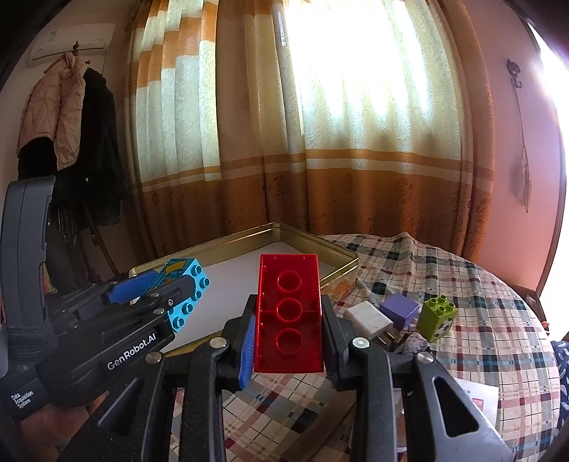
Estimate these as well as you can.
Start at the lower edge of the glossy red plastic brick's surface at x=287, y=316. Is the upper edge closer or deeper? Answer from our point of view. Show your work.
Normal (right, down, forward): (-0.10, -0.57, -0.81)
Result: deeper

